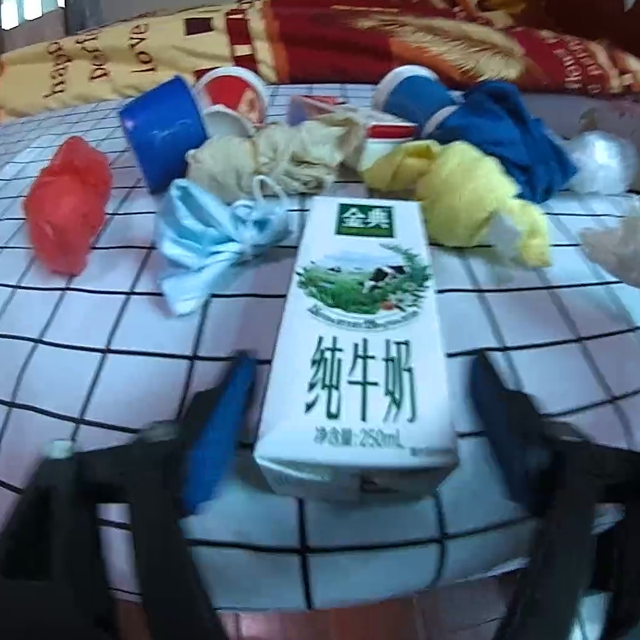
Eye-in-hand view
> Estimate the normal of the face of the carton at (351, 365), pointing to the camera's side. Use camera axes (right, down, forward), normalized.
(-0.03, -0.68, -0.74)
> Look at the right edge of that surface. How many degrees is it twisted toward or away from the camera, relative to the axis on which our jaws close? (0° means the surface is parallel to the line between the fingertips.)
away from the camera by 1 degree
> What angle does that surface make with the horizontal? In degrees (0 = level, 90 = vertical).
3 degrees
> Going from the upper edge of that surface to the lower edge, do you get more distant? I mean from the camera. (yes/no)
no
